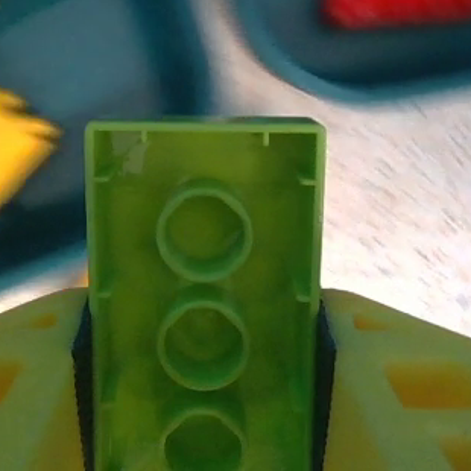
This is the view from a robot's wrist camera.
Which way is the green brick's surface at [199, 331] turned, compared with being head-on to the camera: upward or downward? Downward
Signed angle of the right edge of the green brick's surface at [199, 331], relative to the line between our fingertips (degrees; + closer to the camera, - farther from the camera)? 2
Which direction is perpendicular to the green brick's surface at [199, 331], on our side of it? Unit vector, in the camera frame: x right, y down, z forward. [0.01, 0.25, -0.97]
